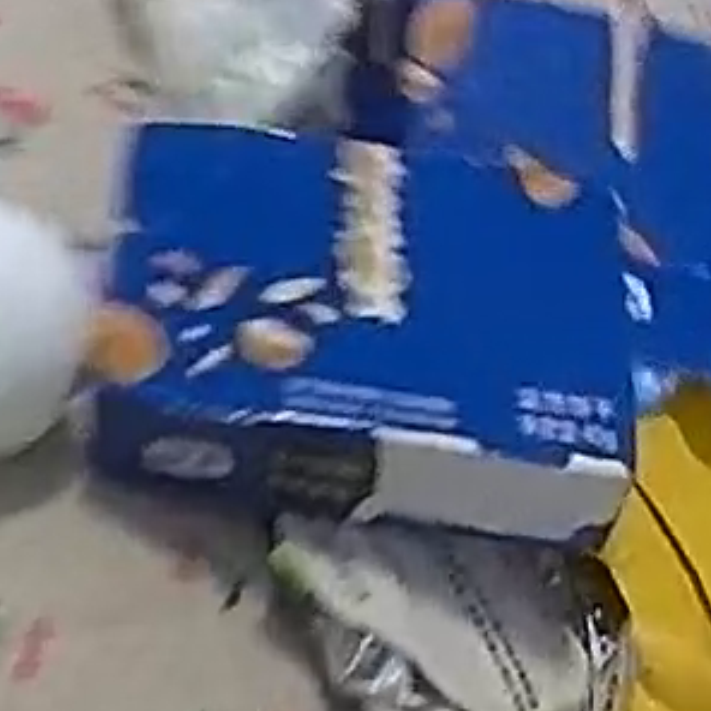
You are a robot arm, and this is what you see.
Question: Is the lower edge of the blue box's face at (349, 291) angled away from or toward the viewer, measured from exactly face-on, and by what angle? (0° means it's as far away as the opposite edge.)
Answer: toward the viewer by 40°

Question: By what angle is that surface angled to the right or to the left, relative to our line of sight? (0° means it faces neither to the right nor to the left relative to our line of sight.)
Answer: to the right by 8°

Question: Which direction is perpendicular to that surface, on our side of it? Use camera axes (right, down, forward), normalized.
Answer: (0.12, -0.61, -0.78)

